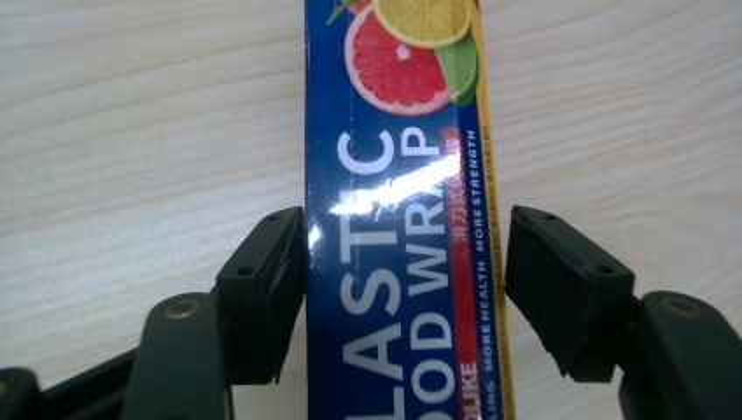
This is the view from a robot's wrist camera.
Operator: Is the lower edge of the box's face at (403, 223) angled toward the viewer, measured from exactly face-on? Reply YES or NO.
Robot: YES
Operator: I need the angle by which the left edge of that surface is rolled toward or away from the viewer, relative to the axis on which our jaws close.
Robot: toward the viewer by 1°
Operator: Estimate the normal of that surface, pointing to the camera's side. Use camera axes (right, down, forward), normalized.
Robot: (0.02, -0.20, -0.98)
